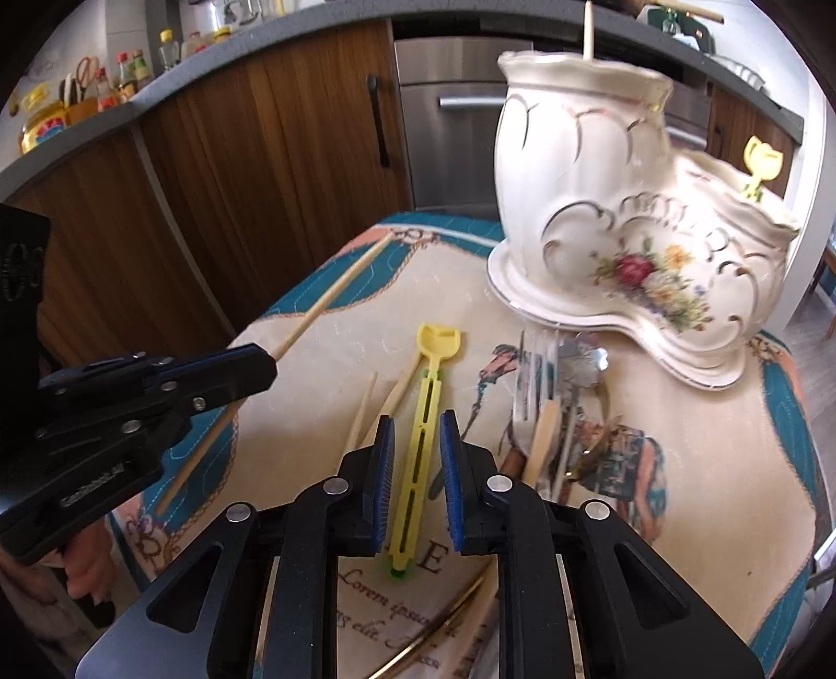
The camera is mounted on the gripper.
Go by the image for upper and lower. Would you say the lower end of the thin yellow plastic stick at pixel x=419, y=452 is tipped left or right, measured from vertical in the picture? Left
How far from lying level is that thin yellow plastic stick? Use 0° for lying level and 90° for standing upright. 0 degrees
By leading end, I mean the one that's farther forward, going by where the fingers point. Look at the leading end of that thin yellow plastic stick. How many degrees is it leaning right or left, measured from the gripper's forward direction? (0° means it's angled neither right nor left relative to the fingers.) 11 degrees right
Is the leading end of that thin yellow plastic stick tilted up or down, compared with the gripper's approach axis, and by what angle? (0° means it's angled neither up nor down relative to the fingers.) 35 degrees up
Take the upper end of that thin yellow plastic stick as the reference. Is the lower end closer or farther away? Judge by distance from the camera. Closer
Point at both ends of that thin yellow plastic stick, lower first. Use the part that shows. x=397, y=576 and x=439, y=325
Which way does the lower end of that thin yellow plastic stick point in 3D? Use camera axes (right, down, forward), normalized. [-0.15, 0.75, -0.65]
